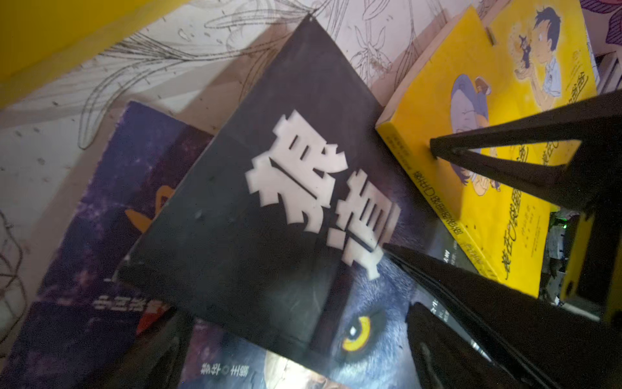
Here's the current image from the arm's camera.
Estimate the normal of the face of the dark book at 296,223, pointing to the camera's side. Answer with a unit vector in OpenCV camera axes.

[0.52, -0.08, -0.85]

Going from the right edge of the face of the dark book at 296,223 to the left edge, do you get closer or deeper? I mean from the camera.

closer

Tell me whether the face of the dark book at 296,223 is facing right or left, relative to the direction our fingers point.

right

